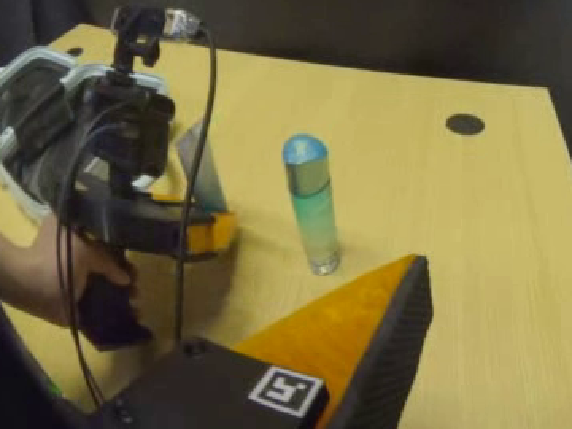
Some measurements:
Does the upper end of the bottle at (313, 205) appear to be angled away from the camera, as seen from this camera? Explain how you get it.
Ends: upper (304, 135); lower (327, 274)
Axis, lower to upper (right, down, forward): [-0.12, -0.67, -0.73]
Result: Nope.
